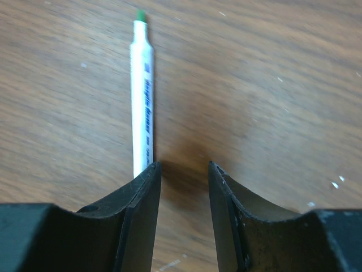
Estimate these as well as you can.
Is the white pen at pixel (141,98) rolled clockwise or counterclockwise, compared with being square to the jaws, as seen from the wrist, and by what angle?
Clockwise by 3°.

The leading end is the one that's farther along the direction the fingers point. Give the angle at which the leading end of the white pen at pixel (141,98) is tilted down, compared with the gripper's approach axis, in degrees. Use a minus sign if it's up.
-50

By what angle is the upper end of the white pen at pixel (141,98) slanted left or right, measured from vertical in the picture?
0°.

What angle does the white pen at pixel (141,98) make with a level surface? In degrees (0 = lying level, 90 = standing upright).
2°.

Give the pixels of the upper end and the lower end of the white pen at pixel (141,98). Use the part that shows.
(142,10) and (141,176)

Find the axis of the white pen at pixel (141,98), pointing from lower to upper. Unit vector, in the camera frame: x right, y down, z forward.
x=0.03, y=-0.98, z=-0.17

